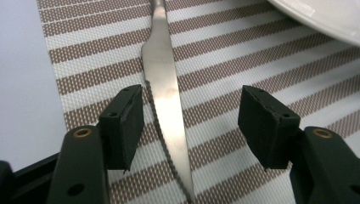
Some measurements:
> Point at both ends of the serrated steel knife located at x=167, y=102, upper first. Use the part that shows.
x=148, y=0 and x=186, y=203
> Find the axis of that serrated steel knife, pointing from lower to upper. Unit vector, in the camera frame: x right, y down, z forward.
x=-0.20, y=-0.92, z=0.35
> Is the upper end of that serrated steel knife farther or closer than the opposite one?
farther
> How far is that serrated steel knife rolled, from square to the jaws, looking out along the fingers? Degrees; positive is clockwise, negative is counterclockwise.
-14
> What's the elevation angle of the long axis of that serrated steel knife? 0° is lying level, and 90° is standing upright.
0 degrees
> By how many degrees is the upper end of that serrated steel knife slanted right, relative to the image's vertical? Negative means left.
-11
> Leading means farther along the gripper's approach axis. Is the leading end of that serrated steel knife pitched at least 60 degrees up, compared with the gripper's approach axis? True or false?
false
